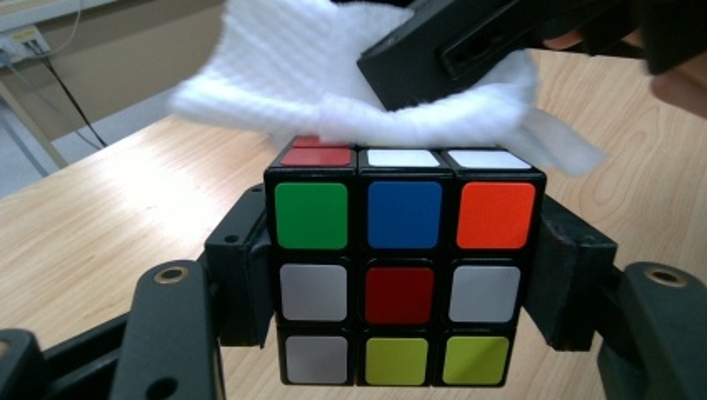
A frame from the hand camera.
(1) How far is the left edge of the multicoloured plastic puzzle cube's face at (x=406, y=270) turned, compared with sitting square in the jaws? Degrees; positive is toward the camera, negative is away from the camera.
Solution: -2
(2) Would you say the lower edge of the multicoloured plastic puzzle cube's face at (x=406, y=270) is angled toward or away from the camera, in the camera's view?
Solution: Away
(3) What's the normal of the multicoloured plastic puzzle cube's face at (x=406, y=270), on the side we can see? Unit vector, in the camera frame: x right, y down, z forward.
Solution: [-0.03, 0.28, -0.96]
